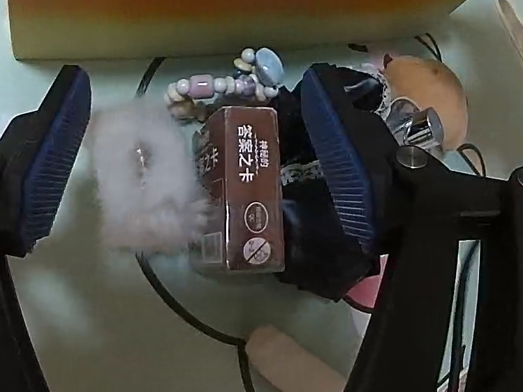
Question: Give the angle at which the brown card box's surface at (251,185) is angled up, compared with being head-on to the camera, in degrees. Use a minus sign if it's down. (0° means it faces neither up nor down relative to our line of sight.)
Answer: 11

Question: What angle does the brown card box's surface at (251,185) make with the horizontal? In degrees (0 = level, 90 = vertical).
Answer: 2°

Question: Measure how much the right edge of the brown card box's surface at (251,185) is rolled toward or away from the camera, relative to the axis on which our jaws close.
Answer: Away by 15°

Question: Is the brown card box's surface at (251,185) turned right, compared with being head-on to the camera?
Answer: Yep

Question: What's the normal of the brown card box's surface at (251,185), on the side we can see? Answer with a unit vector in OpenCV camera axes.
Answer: [0.40, -0.15, -0.90]

